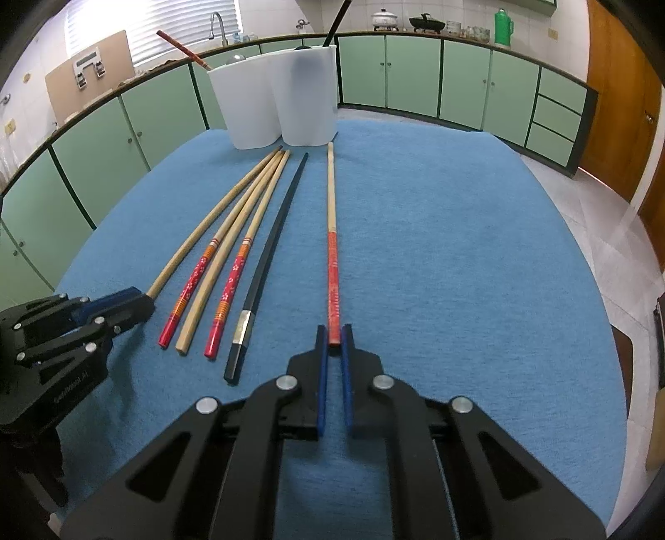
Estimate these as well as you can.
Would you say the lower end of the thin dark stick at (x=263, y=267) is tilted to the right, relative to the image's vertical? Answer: no
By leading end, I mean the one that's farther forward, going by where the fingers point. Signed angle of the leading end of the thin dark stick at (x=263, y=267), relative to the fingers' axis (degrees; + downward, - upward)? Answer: -36
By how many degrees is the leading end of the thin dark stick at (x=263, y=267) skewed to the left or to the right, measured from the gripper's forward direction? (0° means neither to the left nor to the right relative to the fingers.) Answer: 6° right
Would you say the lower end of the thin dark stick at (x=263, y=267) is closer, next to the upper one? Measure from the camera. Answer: yes
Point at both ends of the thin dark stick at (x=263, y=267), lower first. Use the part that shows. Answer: (x=229, y=384) and (x=307, y=153)
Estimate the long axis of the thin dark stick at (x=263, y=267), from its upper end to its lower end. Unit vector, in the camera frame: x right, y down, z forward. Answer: x=-0.09, y=0.76, z=-0.64
